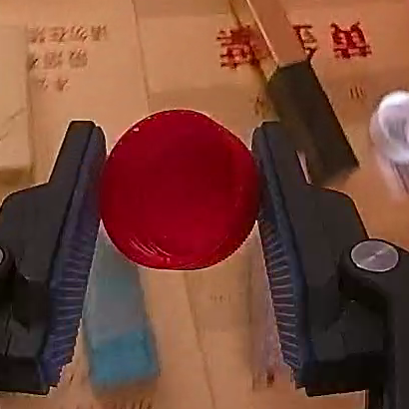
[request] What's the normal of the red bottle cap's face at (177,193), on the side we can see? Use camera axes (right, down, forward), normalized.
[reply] (-0.01, 0.02, -1.00)
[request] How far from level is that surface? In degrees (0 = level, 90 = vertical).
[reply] 27 deg
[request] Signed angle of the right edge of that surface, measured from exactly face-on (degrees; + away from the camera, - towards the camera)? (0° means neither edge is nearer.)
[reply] -3
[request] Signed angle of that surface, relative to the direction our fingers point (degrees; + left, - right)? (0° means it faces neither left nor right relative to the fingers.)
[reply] 4
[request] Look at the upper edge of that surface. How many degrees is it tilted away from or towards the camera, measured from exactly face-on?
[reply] 0 deg
